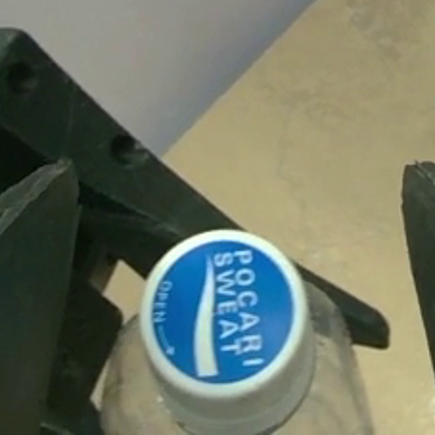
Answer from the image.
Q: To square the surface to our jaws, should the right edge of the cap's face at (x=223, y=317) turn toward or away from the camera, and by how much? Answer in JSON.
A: {"turn": "away", "degrees": 5}
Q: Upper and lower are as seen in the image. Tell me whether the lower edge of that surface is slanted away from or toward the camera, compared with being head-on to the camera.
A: toward
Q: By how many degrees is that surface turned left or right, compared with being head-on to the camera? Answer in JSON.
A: {"direction": "left", "degrees": 7}
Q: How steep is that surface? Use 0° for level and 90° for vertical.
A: 21 degrees
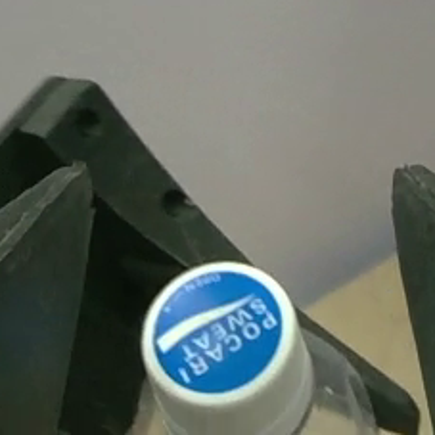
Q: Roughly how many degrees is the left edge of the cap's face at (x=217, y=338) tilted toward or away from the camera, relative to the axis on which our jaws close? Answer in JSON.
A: {"direction": "away", "degrees": 11}
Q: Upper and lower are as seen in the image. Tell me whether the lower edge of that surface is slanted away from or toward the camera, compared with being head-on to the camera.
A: toward
